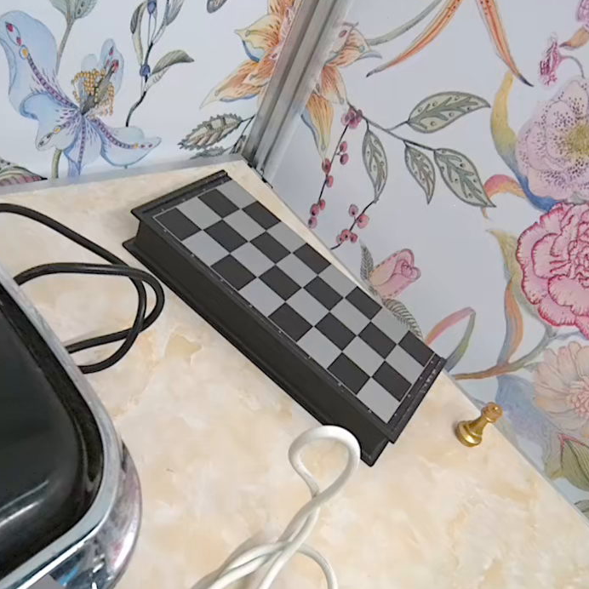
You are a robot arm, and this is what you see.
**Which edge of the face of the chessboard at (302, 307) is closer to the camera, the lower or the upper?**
the lower edge

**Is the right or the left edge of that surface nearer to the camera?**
the left edge

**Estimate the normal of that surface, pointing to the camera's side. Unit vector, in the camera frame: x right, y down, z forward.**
[0.44, -0.71, -0.55]

